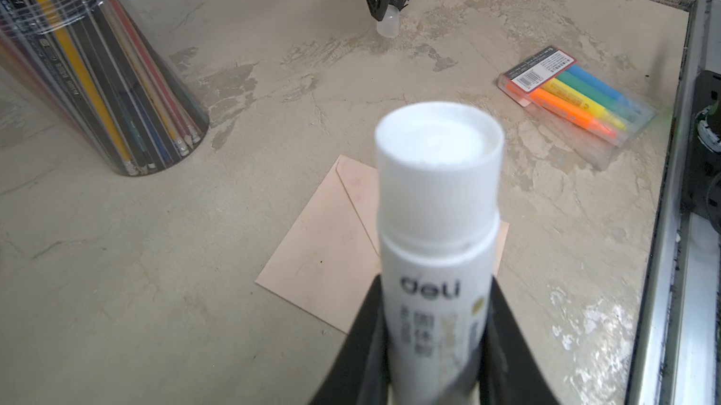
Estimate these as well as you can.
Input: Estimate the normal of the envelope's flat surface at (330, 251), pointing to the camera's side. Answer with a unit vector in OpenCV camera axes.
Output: [-0.16, -0.46, -0.87]
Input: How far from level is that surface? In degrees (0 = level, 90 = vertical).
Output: 1°
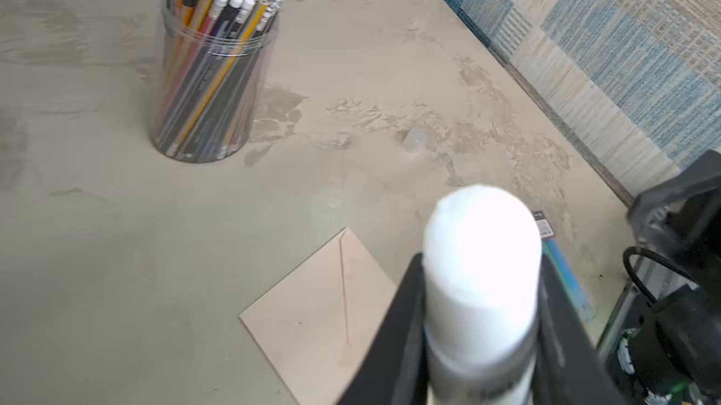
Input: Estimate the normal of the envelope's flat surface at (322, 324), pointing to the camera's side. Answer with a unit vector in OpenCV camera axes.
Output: [0.29, -0.51, -0.81]
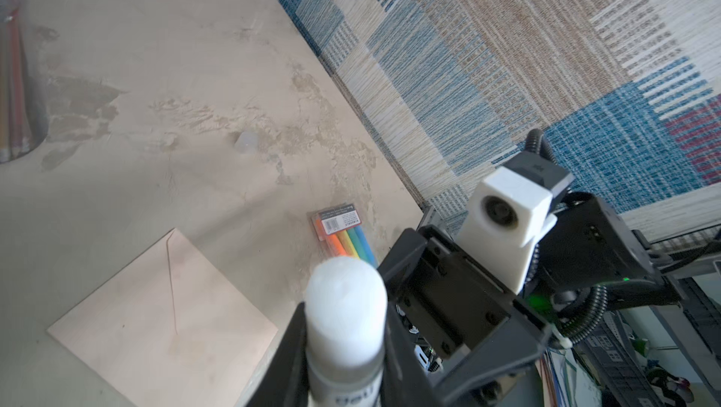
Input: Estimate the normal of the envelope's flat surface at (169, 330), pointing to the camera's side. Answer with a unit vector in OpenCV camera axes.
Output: [0.66, -0.40, -0.64]
